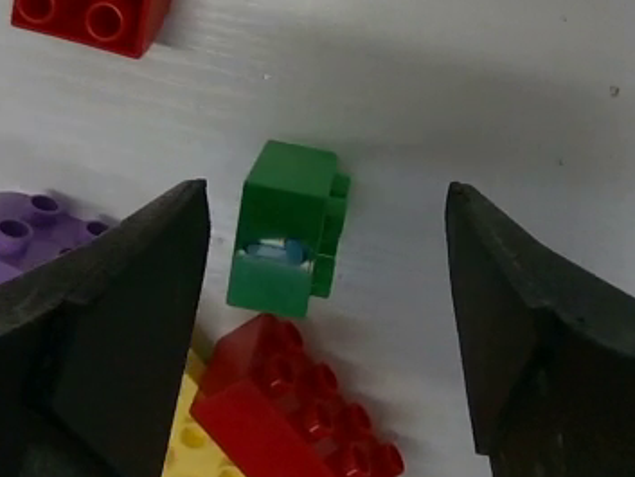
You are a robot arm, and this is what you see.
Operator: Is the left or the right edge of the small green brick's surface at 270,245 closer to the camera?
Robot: right
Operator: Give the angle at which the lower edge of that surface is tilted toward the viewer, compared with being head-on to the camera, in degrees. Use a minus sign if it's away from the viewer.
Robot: -23
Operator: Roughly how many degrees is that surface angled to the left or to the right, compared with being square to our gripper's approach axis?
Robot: 4° left
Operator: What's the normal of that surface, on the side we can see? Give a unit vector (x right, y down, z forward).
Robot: (-0.11, 0.38, -0.92)
